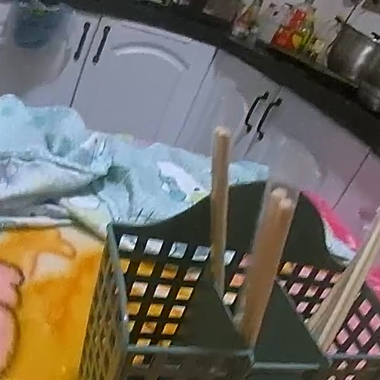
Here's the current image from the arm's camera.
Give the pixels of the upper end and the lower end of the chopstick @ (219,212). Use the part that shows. (221,127) and (217,297)
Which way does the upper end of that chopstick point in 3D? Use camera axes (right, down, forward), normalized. x=-0.02, y=-0.92, z=-0.40
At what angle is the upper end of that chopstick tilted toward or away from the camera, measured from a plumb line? 4° toward
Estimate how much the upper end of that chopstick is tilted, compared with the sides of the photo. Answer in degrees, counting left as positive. -1
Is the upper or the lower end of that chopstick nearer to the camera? Upper
